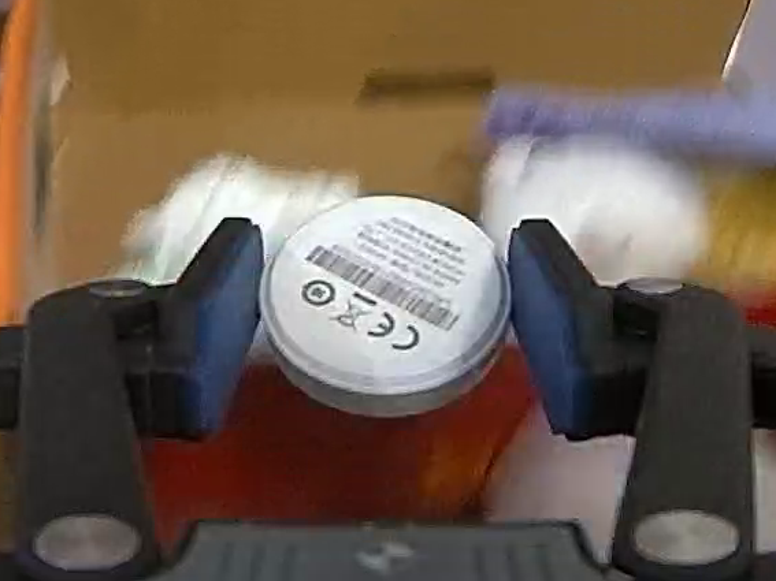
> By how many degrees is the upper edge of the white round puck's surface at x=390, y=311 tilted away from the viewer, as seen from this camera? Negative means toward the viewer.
28
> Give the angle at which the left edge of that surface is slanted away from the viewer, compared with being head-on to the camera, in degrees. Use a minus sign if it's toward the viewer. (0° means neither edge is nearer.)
-1
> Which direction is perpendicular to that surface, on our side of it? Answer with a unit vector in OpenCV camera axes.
x=0.01, y=-0.48, z=-0.88
